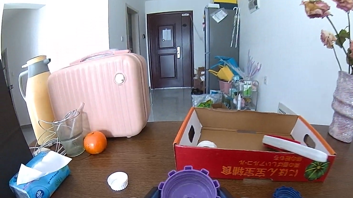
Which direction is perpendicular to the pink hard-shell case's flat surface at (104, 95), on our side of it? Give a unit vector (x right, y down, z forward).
[-0.02, 0.27, -0.96]

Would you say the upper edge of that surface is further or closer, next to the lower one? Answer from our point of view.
Closer.

